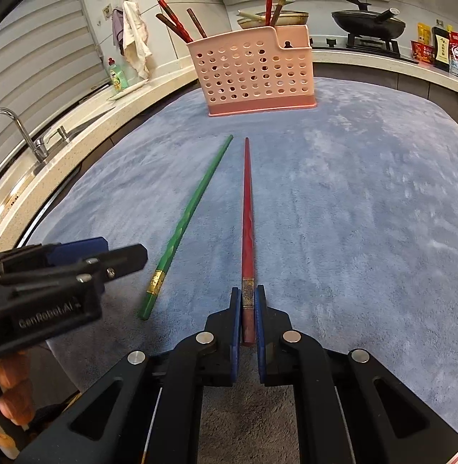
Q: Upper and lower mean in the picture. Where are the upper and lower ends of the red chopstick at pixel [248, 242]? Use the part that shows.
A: [247, 137] and [248, 346]
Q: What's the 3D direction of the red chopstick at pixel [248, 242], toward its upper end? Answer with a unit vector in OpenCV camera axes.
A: x=0.05, y=-0.72, z=0.69
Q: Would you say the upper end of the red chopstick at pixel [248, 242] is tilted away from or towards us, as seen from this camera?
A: away from us
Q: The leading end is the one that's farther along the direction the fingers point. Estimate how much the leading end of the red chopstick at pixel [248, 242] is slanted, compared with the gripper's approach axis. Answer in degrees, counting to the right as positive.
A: 0
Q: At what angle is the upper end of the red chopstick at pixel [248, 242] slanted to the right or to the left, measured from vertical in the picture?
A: 0 deg
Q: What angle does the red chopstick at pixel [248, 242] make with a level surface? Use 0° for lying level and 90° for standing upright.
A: 5 deg
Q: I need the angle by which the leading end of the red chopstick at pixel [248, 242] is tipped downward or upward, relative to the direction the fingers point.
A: 33 deg upward
